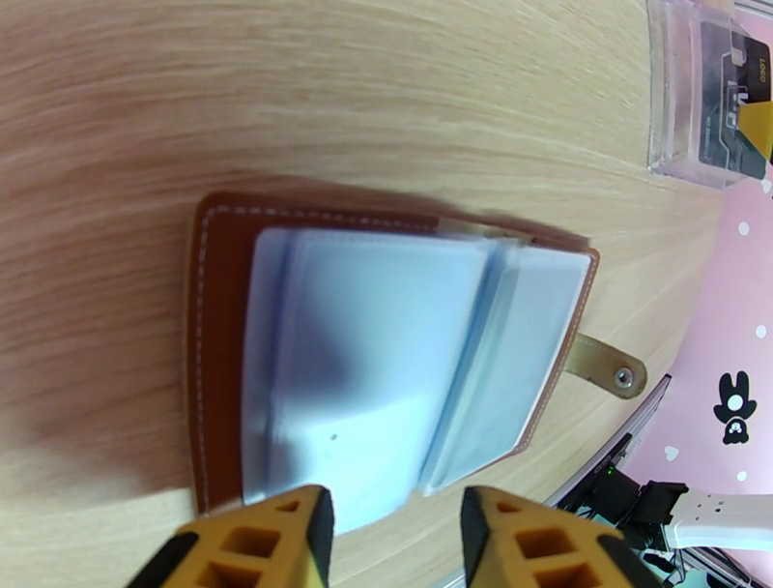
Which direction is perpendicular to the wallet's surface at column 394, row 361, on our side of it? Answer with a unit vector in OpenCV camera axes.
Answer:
x=0.57, y=0.37, z=-0.74
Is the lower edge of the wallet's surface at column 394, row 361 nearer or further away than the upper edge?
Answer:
further away
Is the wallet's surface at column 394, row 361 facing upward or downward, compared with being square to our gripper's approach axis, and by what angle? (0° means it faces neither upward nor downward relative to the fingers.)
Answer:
0°
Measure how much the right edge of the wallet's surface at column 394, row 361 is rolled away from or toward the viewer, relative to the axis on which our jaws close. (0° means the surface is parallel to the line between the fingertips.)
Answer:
35° away from the viewer
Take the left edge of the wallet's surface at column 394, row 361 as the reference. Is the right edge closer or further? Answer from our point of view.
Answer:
further
